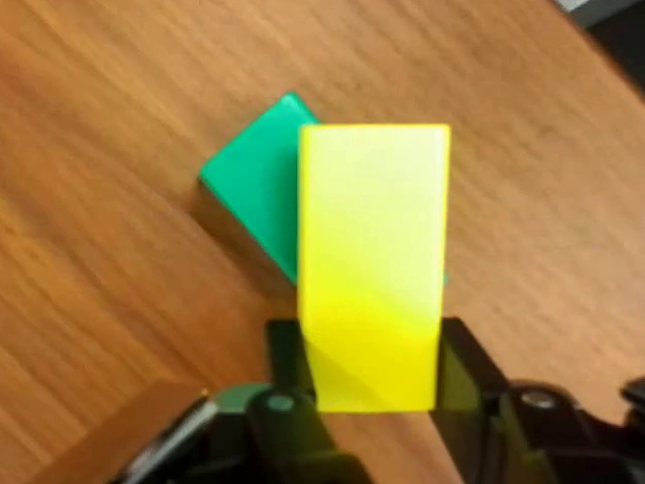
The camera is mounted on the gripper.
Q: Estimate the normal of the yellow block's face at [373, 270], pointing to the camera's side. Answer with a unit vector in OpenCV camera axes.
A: x=0.08, y=0.16, z=-0.98
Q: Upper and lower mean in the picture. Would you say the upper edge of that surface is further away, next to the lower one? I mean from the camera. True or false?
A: False
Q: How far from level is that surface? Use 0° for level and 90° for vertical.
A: 11 deg
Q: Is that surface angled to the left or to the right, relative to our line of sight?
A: Right
